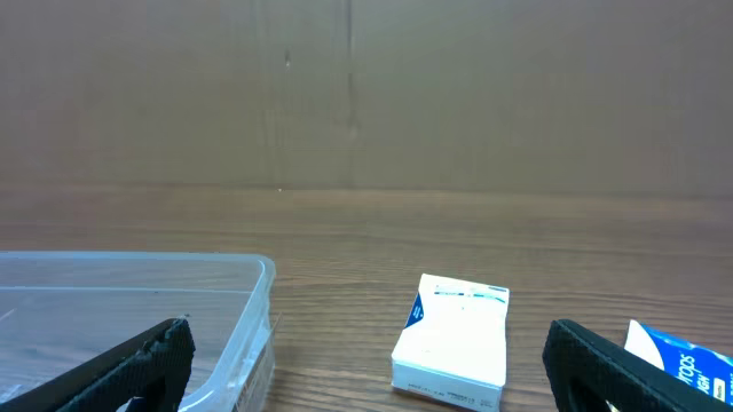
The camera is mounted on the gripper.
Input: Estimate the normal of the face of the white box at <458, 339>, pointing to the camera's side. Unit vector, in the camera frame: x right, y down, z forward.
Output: (-0.06, -0.89, -0.44)
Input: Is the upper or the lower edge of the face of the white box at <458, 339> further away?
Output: upper
